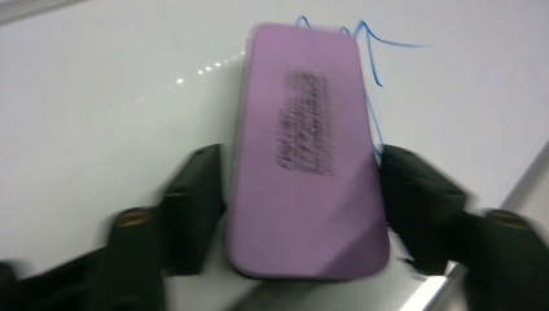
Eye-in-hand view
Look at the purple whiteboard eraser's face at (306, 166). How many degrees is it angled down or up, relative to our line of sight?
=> up by 22 deg
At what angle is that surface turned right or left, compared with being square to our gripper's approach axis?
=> right by 10 deg
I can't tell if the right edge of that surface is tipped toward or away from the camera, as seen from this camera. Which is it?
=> away
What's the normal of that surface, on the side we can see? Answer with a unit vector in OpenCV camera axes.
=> (0.12, -0.41, -0.91)
